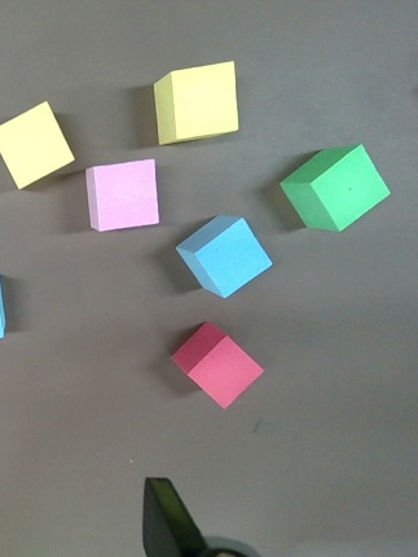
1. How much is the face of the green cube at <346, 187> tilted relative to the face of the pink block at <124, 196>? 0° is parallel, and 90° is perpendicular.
0°
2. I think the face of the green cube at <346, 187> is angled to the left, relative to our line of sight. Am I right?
No
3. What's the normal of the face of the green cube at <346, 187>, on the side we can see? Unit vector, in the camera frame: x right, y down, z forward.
(0.35, 0.17, -0.92)
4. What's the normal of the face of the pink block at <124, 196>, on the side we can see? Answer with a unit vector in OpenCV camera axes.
(0.35, 0.16, -0.92)
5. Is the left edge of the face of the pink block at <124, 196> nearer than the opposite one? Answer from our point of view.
Yes
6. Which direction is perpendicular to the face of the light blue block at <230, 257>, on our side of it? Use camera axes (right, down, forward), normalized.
(0.34, 0.17, -0.92)
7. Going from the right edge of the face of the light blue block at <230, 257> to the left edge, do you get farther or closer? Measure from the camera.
Closer
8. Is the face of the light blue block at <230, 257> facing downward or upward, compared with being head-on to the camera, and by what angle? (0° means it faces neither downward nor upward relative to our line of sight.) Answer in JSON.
{"direction": "down", "degrees": 8}
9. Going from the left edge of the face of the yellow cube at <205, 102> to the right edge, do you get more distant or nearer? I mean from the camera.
More distant
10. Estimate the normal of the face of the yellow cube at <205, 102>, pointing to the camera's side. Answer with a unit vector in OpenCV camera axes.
(0.36, 0.18, -0.92)
